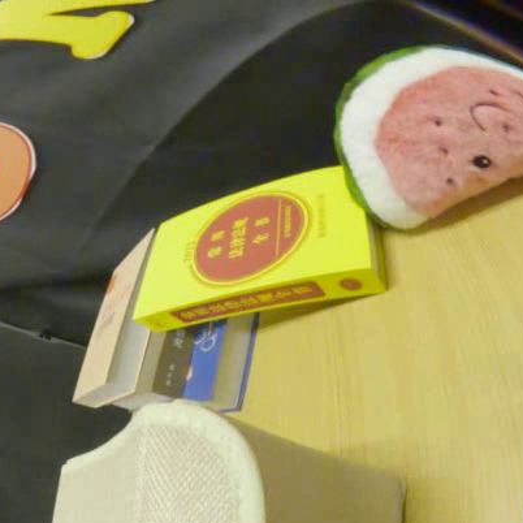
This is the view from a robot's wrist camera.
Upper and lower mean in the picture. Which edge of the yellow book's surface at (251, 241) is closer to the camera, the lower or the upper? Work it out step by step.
Normal (right, down, forward): (-0.52, -0.57, -0.64)
Result: Lower
